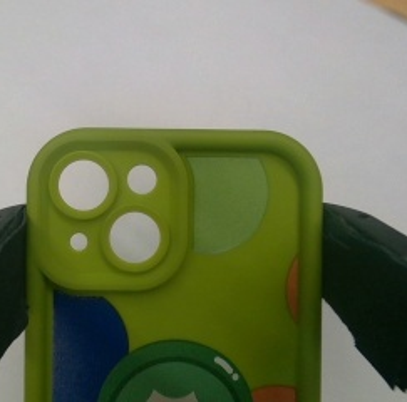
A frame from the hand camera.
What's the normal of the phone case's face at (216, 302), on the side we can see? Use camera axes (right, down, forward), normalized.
[0.19, -0.03, -0.98]
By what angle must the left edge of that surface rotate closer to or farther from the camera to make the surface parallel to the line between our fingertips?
0 degrees
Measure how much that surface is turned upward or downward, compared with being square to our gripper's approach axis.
20 degrees upward
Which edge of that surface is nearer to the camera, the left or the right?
the left edge
